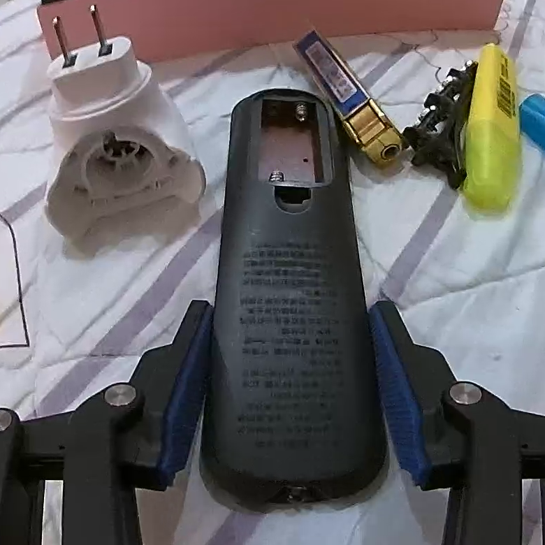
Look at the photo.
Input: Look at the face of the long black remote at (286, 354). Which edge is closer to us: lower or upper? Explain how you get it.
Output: Normal (right, down, forward): (0.02, -0.57, -0.82)
Result: lower
